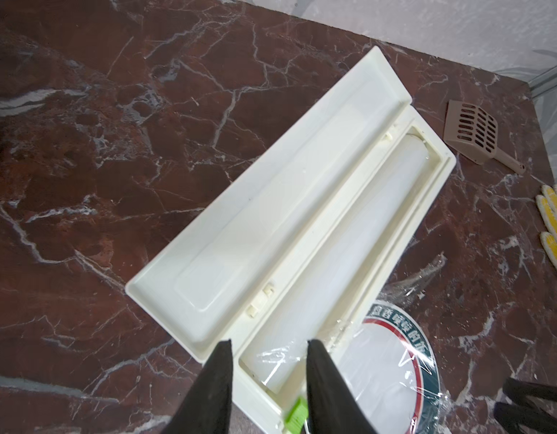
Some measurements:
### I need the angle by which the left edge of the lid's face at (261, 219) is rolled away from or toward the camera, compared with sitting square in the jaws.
toward by 21°

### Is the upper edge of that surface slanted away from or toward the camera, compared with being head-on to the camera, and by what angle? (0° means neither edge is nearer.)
away by 5°

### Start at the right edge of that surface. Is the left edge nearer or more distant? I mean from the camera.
nearer

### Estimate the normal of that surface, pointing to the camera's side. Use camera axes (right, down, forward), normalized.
[0.39, -0.09, -0.92]

